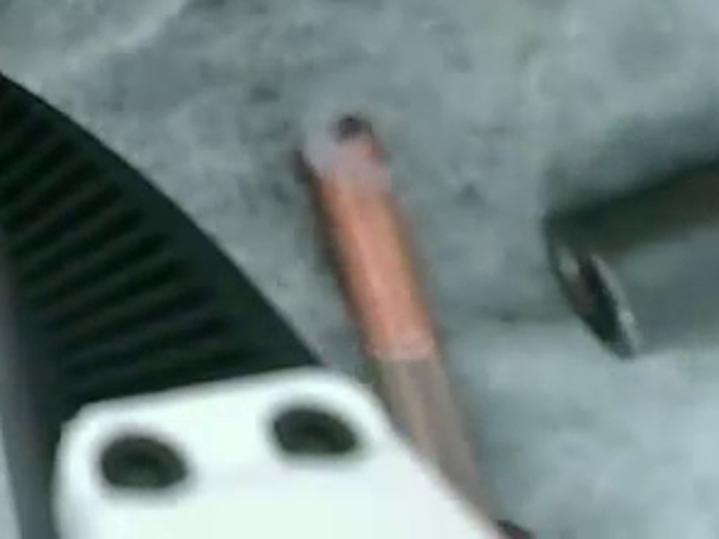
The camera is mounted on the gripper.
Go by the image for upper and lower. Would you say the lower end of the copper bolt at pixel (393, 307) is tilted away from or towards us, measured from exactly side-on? Away
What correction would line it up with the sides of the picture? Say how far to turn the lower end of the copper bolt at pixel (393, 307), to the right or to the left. Turn it 18° left
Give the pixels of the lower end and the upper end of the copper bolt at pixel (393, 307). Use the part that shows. (460, 518) and (333, 120)
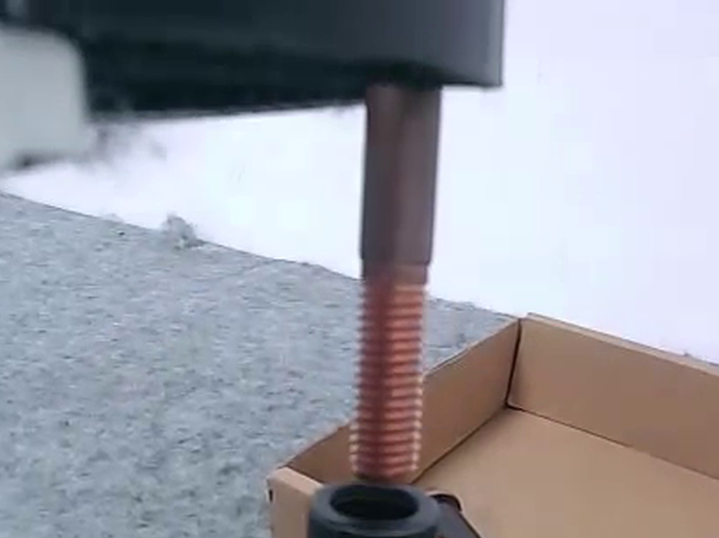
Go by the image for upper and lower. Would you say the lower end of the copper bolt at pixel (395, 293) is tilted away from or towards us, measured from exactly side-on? Away
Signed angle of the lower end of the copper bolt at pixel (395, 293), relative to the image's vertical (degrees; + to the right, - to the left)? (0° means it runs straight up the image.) -3
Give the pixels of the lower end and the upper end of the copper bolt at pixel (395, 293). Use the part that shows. (386, 481) and (404, 87)
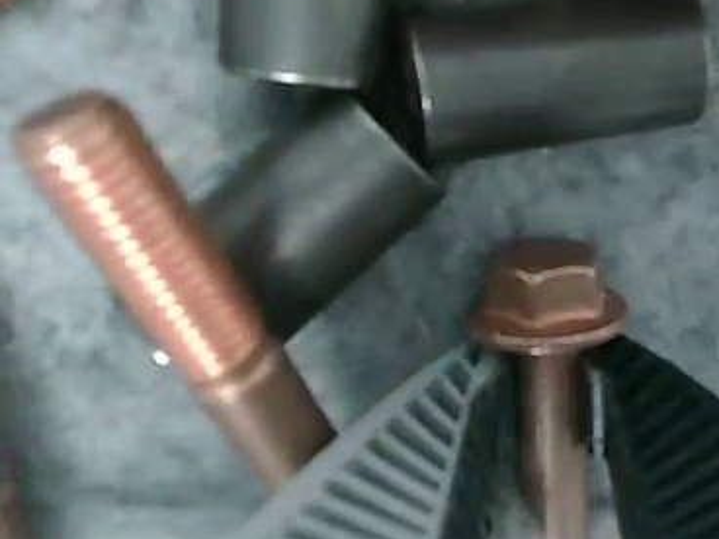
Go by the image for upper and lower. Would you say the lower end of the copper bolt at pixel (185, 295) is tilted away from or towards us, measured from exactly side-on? Away
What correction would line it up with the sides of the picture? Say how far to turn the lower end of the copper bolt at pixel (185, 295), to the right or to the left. Turn it 34° left
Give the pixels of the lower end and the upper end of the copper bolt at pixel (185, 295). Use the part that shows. (304, 469) and (56, 103)
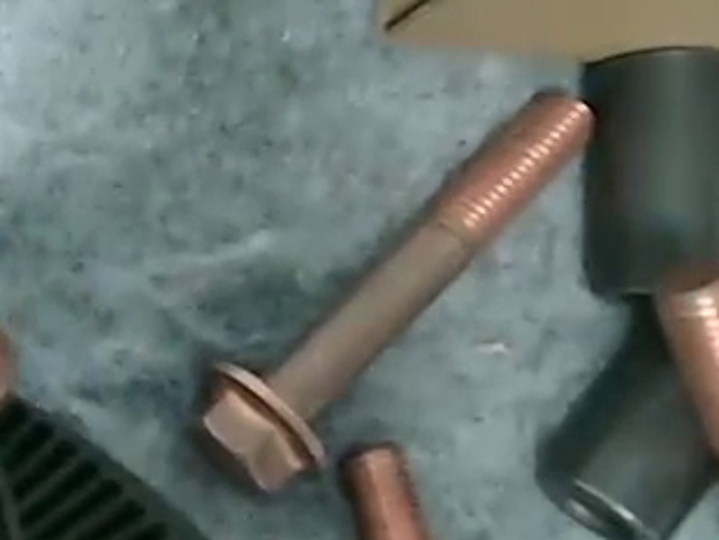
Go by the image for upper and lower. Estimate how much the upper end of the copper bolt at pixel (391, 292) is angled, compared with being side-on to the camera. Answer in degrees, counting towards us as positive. -29
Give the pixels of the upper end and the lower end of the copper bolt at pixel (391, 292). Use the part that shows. (580, 100) and (223, 464)
